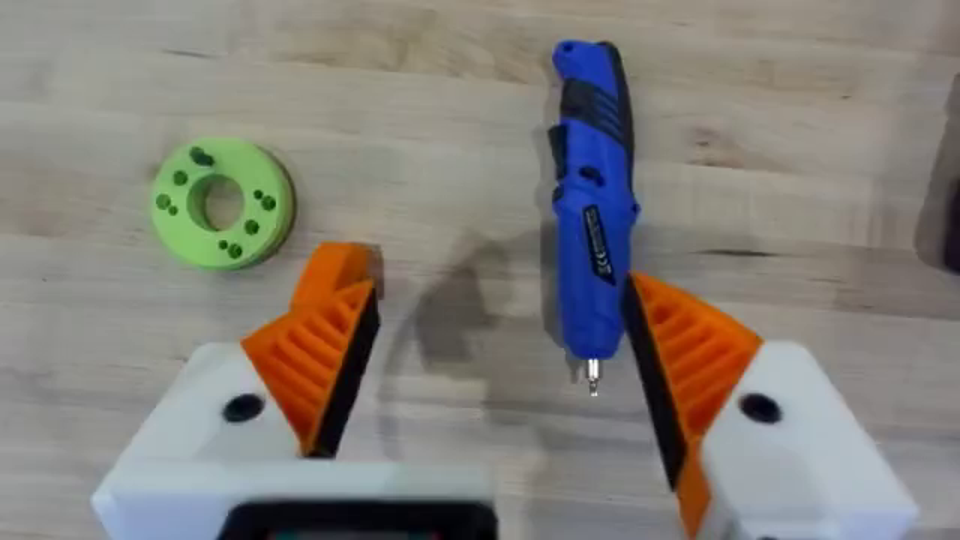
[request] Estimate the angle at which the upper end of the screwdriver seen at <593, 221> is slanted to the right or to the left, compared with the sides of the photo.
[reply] 1 degree right
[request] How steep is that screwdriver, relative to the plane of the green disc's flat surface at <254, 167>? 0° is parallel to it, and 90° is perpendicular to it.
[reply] 3 degrees
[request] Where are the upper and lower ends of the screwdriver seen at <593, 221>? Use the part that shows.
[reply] <598, 38> and <589, 395>
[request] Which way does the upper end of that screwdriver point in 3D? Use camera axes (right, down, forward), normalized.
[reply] (0.04, -1.00, 0.06)
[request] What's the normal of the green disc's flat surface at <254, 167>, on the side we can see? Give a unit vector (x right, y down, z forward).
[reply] (-0.02, -0.01, -1.00)
